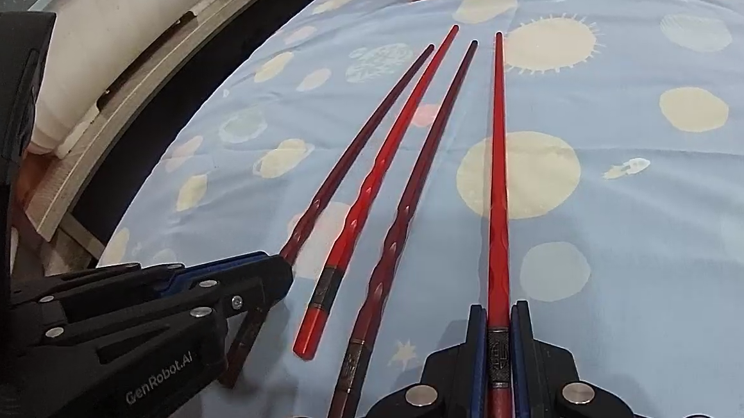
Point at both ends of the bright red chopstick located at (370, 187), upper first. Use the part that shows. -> (456, 25) and (301, 358)
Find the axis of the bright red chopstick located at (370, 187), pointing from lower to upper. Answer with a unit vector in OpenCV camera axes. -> x=0.35, y=-0.79, z=0.49
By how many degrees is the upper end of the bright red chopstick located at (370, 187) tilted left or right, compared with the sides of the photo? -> Right by 25°.
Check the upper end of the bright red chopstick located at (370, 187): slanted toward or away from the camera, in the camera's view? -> Away from the camera.
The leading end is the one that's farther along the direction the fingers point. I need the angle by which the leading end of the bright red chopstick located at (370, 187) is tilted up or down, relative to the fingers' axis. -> Up by 41°.
